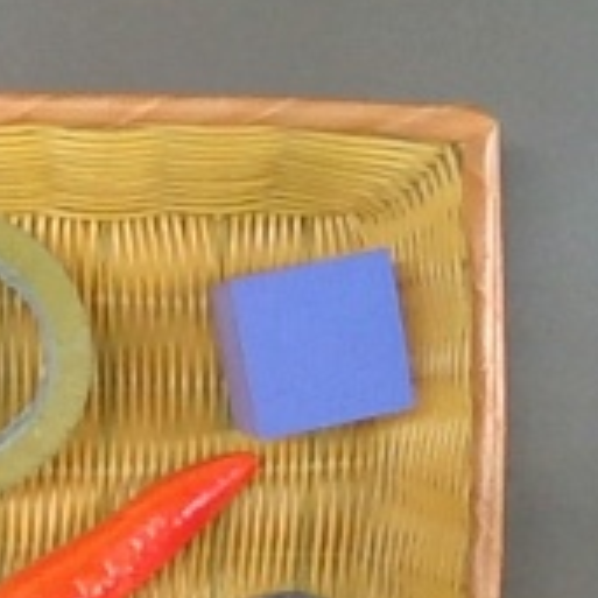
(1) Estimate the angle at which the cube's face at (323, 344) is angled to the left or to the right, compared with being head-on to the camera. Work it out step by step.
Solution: Normal (right, down, forward): (0.18, -0.07, -0.98)
Result: Right by 11°.
